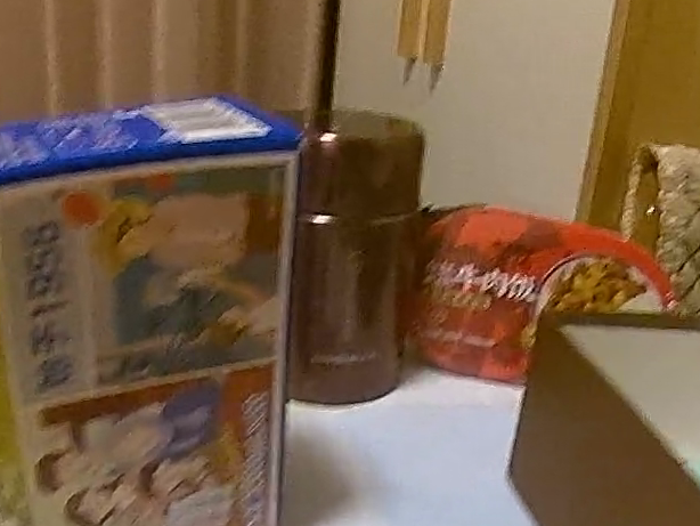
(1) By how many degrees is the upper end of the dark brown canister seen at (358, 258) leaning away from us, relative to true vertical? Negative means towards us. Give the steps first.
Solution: Ends: upper (368, 111); lower (348, 406)
Axis, lower to upper (right, down, forward): [0.06, -0.97, -0.24]
Up: [0.08, -0.93, -0.36]
Result: 7
